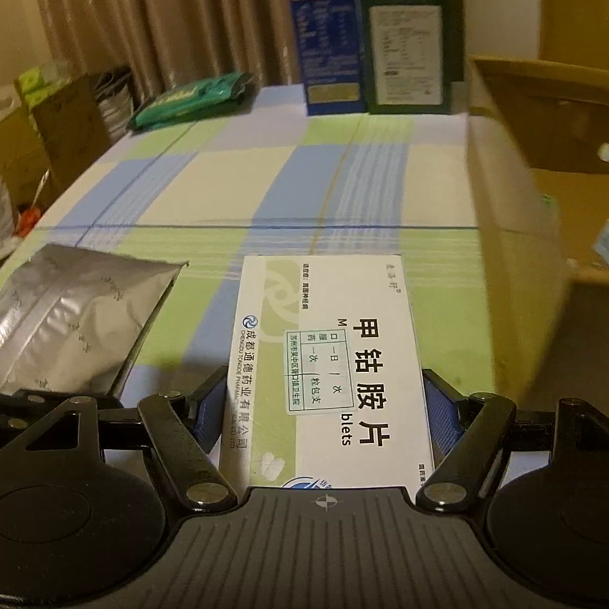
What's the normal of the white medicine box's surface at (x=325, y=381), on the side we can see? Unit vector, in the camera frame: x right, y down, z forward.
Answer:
x=-0.05, y=-0.61, z=-0.79
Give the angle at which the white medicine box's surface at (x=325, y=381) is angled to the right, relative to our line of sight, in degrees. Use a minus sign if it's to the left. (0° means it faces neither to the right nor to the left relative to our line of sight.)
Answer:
0
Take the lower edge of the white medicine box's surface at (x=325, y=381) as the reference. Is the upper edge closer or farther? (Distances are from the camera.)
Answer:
Farther
